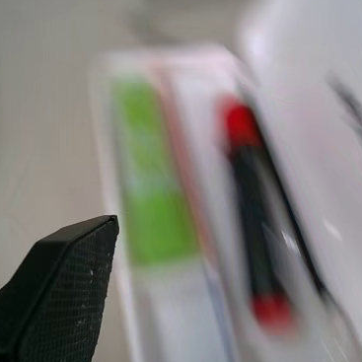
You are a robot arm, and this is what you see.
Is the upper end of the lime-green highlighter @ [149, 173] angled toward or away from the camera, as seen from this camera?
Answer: Away.
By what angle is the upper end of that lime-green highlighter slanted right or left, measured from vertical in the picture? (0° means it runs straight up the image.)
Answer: Left by 10°.
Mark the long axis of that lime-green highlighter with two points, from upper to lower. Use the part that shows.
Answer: [132, 78] and [165, 265]
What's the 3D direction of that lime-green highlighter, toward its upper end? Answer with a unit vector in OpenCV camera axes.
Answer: x=-0.18, y=-0.84, z=0.52
